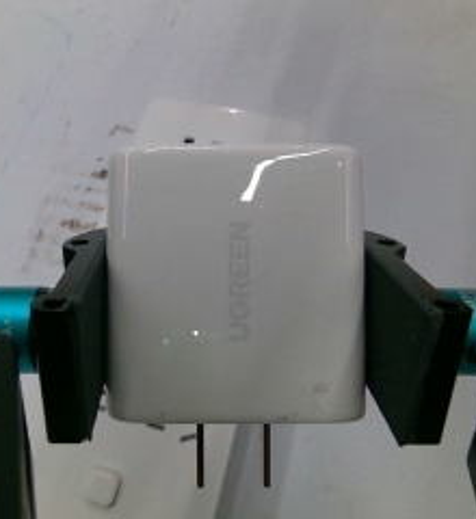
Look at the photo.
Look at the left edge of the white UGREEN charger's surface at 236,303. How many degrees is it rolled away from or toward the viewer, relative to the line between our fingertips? away by 3 deg
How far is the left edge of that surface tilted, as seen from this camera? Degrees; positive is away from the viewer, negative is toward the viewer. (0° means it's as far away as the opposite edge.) -3
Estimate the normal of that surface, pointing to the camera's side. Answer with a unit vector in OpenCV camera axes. [0.06, 0.06, -1.00]
